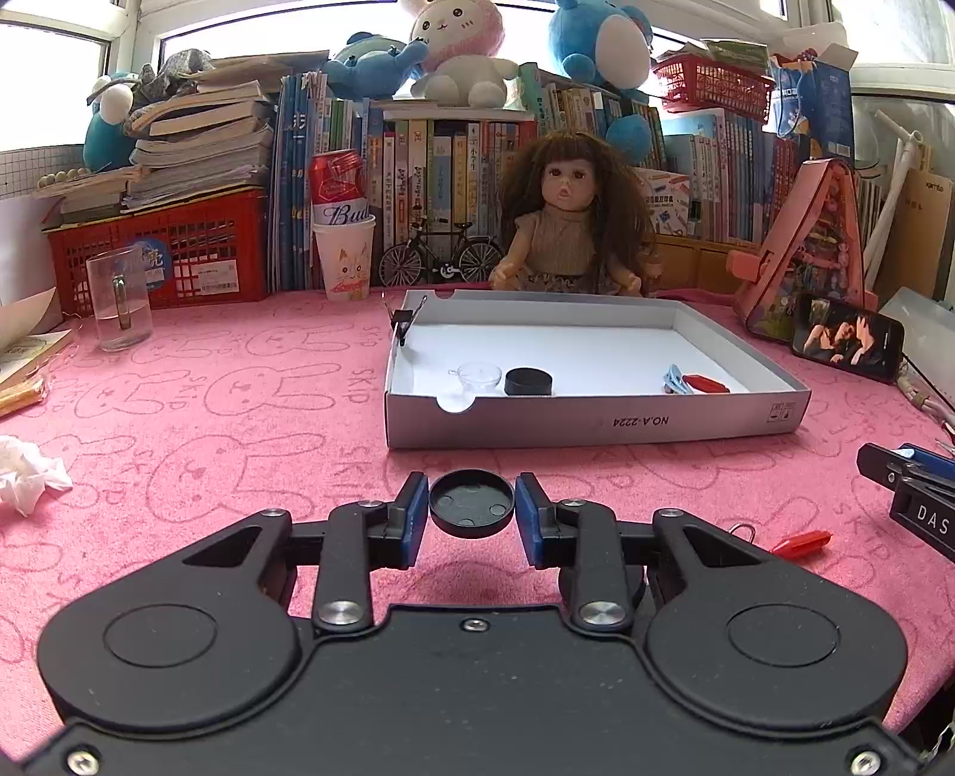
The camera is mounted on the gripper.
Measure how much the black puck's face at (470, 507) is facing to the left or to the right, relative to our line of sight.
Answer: 0 degrees
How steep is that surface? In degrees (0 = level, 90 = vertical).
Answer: 6 degrees
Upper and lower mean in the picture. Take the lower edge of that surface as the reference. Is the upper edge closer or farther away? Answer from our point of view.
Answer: Farther away
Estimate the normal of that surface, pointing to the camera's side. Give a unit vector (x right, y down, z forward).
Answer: (0.02, -0.84, -0.54)
